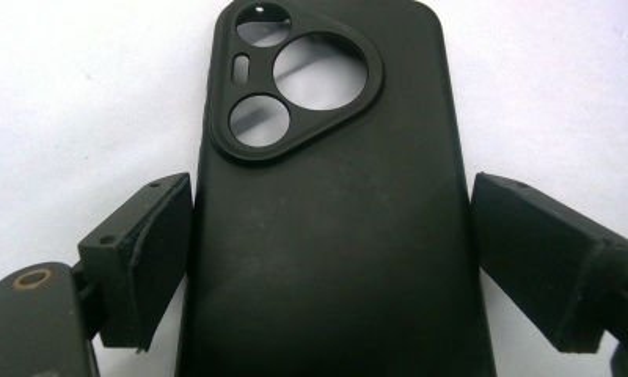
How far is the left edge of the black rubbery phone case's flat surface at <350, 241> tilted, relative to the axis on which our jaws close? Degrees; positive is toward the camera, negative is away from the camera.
-1

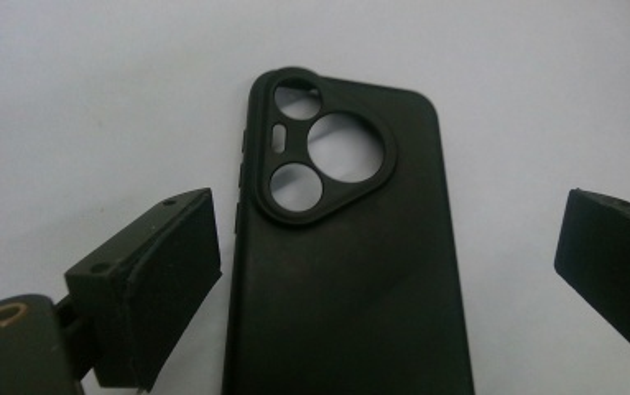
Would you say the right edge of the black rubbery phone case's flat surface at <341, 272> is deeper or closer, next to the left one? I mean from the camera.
Deeper.

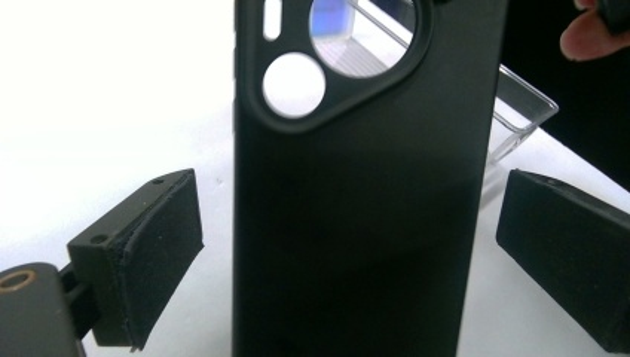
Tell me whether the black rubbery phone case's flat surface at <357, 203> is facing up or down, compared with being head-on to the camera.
Down.

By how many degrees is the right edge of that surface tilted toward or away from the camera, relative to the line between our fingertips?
1° away.

